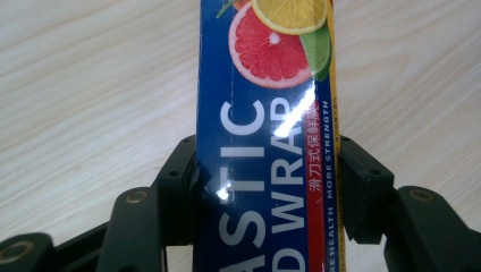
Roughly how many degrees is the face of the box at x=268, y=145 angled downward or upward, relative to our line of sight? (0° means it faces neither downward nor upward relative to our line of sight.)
up by 8°
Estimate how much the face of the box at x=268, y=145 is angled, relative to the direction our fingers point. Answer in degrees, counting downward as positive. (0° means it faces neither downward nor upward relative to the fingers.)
-28
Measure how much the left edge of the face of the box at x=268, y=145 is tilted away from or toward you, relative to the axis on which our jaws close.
away by 1°
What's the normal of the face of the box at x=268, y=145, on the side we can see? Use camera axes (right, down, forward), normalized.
x=-0.02, y=-0.18, z=-0.98
